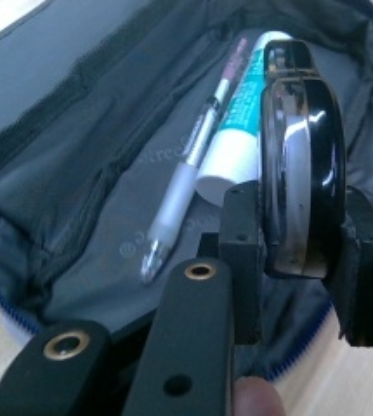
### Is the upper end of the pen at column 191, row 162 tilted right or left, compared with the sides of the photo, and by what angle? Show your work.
Ends: upper column 243, row 38; lower column 142, row 282
Result: right by 22°

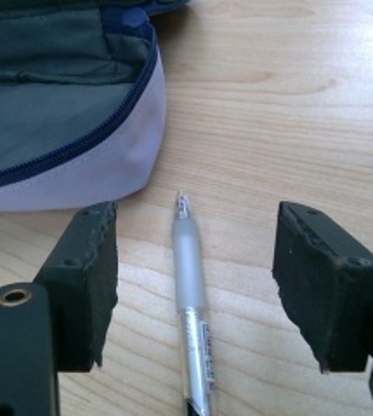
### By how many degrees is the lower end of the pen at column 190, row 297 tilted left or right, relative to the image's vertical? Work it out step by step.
Ends: lower column 203, row 415; upper column 179, row 193
Result: right by 6°

